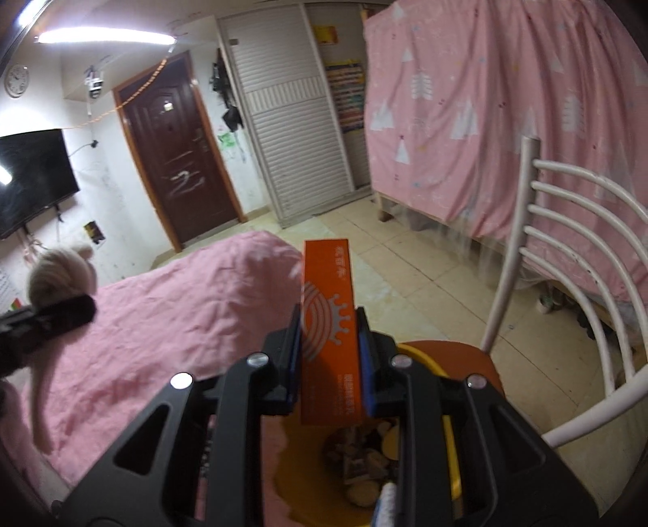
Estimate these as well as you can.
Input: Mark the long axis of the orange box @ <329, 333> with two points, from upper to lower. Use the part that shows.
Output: <327, 239> and <331, 427>
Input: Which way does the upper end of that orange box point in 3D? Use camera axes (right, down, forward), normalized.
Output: x=-0.01, y=-0.84, z=0.55
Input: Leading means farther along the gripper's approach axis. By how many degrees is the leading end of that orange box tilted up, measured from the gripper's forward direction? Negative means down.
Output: 40
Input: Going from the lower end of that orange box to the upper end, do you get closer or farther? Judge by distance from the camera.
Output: Farther.
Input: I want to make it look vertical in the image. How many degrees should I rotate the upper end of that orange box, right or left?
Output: Turn it right by 1°.
